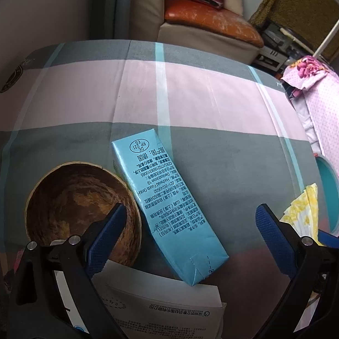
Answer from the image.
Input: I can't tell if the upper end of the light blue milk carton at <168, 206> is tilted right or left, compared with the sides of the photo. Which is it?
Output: left
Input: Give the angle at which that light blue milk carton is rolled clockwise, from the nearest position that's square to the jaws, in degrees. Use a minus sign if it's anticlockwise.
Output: -30
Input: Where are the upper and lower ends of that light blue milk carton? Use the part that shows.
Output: <135, 131> and <207, 278>
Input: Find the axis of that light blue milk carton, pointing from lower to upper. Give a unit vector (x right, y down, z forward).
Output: [-0.42, -0.89, 0.20]
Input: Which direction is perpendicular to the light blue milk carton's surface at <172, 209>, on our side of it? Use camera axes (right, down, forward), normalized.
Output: [0.21, -0.32, -0.92]
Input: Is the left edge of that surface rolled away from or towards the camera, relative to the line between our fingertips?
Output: towards the camera
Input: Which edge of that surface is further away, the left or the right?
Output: the right edge
